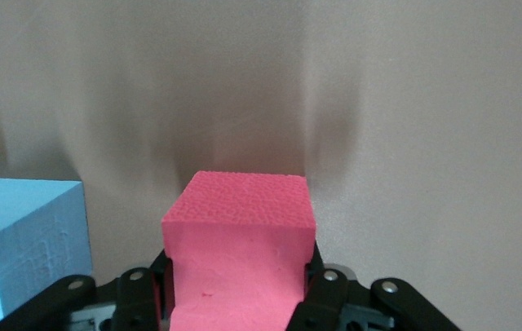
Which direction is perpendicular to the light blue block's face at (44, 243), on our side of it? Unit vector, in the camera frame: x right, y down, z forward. (1.00, 0.04, -0.05)
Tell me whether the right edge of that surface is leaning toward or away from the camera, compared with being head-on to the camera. Away.
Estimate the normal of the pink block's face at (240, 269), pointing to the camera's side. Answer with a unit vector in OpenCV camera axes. (-0.03, 0.28, -0.96)
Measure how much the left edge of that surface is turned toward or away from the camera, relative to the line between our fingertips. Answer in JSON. {"direction": "away", "degrees": 1}
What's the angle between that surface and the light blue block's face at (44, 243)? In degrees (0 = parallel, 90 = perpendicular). 88 degrees.
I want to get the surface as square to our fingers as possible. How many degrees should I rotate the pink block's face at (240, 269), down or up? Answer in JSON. {"turn": "up", "degrees": 6}
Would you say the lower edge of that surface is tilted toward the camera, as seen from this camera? Nope.
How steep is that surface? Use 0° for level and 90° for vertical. 2 degrees.
